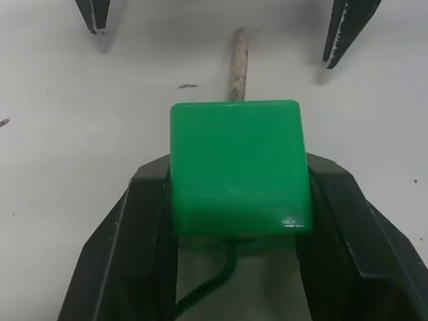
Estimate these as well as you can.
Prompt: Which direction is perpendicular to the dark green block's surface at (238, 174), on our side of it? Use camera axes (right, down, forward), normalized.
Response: (-0.05, -0.35, -0.94)

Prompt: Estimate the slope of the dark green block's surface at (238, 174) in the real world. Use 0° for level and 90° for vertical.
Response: 2°

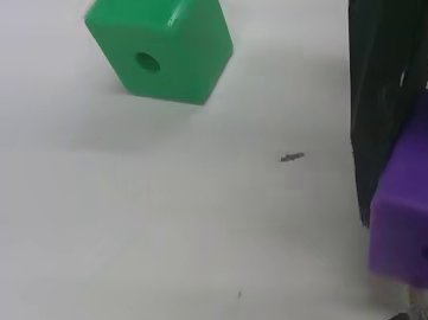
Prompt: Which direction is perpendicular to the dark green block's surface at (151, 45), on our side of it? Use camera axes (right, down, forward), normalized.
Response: (-0.25, 0.76, -0.60)

